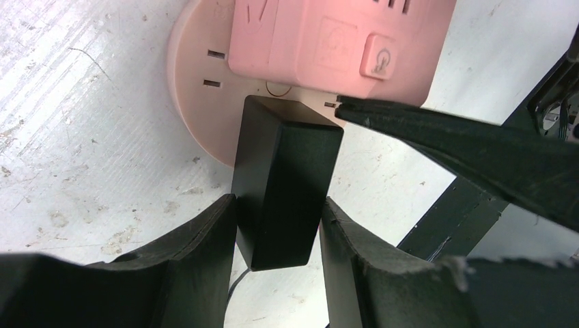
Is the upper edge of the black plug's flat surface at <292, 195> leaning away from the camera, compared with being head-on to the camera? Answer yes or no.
no

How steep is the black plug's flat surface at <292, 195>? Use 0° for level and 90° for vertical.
7 degrees

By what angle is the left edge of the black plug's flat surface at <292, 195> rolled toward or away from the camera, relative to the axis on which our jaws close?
20 degrees toward the camera

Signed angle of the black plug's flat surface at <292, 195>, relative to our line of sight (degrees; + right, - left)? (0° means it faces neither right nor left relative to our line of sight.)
23

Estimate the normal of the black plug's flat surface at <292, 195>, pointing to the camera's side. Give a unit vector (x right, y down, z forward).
(0.33, 0.40, -0.85)

